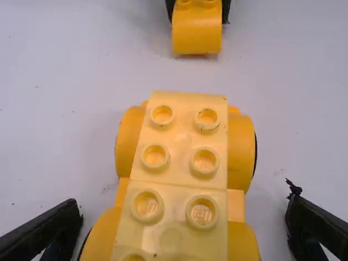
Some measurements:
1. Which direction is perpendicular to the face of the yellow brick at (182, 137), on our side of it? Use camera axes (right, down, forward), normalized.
(-0.05, -0.47, -0.88)
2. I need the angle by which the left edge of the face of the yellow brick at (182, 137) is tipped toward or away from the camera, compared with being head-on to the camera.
Away by 1°
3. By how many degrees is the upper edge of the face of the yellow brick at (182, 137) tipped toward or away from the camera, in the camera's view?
Away by 26°
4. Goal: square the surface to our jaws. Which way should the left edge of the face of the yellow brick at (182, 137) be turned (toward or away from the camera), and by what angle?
Turn it toward the camera by 1°
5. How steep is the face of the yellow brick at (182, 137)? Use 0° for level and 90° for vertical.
2°
